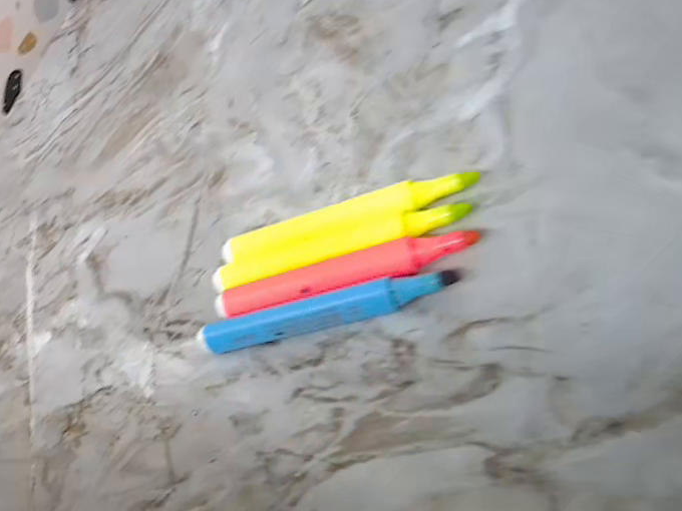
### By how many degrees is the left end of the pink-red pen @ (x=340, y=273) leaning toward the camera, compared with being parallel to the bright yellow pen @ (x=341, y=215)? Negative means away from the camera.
0

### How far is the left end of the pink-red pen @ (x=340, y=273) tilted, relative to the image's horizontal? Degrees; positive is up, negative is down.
-15

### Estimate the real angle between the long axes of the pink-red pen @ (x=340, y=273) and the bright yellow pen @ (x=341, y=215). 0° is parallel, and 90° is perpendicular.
1°.

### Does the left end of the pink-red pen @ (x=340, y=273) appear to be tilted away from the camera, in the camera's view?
Yes.

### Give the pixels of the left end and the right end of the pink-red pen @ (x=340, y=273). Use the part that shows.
(x=216, y=307) and (x=480, y=235)

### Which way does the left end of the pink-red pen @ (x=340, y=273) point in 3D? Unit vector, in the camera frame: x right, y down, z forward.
[-0.92, 0.24, 0.32]

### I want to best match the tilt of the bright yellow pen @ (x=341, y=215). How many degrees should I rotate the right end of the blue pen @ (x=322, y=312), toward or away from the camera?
0°.

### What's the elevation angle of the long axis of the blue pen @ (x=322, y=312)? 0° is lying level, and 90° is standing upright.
1°.

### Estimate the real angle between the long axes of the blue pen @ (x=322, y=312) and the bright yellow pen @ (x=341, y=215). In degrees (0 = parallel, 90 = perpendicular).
2°.

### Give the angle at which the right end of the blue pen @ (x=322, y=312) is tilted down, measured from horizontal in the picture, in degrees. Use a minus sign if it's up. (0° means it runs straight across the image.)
-14

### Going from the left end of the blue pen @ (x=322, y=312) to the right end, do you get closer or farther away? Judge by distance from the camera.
Closer.

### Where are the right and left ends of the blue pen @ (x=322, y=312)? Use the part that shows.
(x=457, y=277) and (x=201, y=343)

